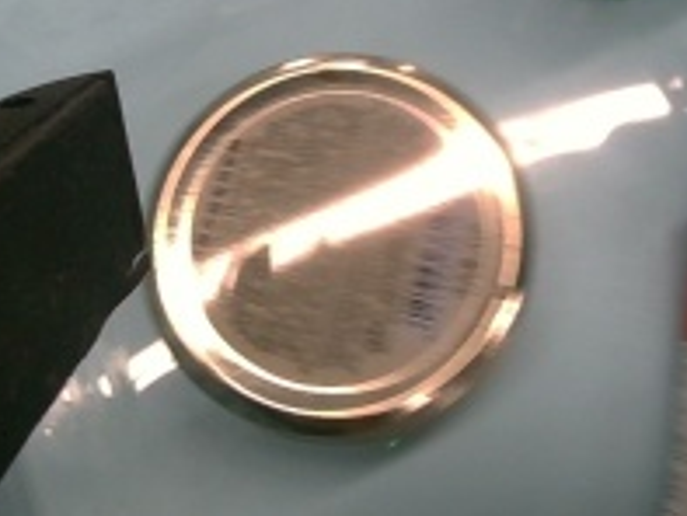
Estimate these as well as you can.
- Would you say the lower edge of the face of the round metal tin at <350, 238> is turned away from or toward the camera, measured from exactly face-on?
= toward
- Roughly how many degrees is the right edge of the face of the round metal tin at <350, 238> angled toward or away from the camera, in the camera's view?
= 4° toward
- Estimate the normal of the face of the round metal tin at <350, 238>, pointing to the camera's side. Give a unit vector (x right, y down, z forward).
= (-0.08, -0.16, -0.98)
